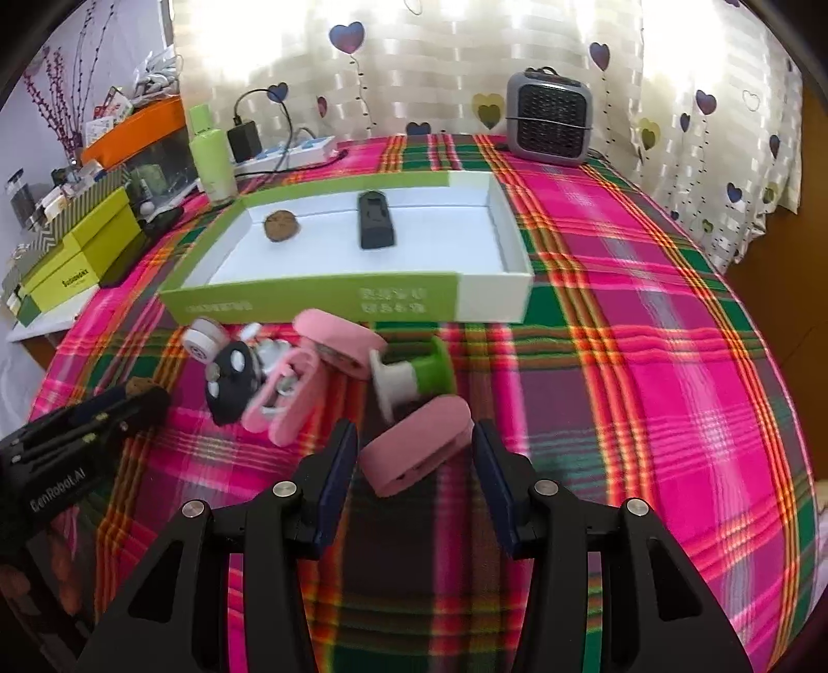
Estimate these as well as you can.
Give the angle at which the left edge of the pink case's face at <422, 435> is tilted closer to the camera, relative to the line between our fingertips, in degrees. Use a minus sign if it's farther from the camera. -6
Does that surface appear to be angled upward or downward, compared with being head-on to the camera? up
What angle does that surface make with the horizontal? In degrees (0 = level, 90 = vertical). 13°
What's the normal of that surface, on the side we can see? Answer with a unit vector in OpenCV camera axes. x=-0.09, y=-0.47, z=-0.88
